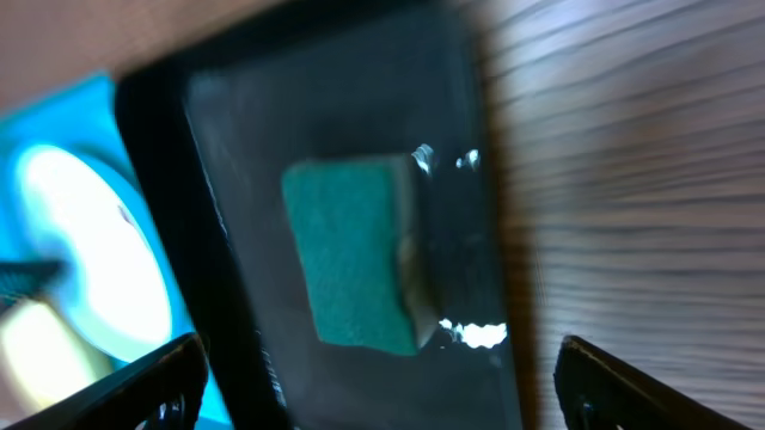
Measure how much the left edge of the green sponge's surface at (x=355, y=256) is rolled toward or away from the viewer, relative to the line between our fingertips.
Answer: Away by 24 deg.
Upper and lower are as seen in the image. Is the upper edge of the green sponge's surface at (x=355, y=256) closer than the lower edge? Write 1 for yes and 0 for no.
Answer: 1
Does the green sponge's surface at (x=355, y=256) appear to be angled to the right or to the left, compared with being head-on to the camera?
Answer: Left.
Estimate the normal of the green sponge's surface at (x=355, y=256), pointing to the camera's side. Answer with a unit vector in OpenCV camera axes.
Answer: x=-0.40, y=0.34, z=-0.85
